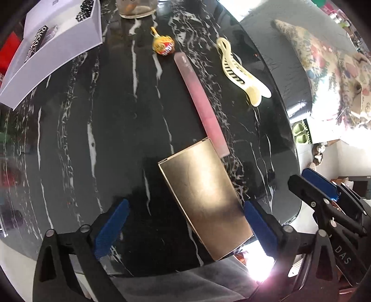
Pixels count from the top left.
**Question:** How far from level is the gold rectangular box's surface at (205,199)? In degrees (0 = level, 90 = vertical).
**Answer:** 2°

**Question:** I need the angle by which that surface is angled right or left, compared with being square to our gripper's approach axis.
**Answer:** 9° right

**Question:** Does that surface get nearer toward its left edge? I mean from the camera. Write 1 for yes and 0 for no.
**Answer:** 1

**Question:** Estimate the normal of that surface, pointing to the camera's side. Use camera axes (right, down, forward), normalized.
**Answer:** [0.17, -0.09, -0.98]

